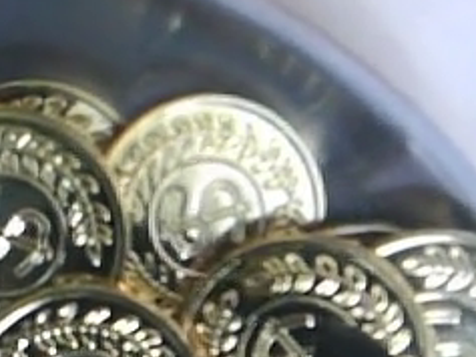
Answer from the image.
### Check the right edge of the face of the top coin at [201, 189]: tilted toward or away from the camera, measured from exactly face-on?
away from the camera

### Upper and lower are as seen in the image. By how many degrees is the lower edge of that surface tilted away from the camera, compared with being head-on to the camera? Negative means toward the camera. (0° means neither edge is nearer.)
3

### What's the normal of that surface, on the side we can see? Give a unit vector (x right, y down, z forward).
(0.24, 0.03, -0.97)

